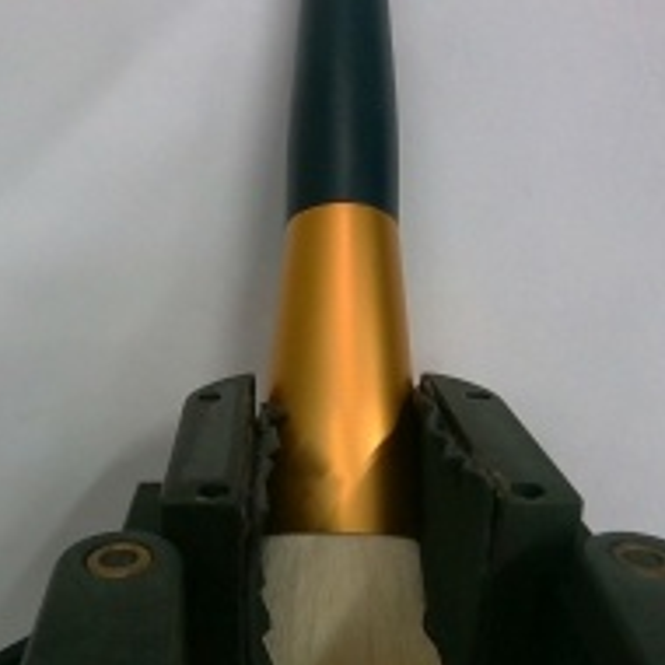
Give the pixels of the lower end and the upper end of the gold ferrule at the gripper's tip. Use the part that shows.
(x=349, y=533) and (x=335, y=205)
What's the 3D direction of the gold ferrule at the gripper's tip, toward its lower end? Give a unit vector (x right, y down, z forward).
(0.04, 0.95, -0.32)
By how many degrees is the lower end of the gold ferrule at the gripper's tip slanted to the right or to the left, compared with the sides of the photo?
3° to the right.
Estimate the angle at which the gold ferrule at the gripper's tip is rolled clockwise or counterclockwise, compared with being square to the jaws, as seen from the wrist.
1° counterclockwise.
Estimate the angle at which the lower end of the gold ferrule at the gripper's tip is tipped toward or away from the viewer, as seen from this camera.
17° toward the viewer.
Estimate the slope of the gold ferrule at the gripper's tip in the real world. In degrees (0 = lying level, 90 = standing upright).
0°.
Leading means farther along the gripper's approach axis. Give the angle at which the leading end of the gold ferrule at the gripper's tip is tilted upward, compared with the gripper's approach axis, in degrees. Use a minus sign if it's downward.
60
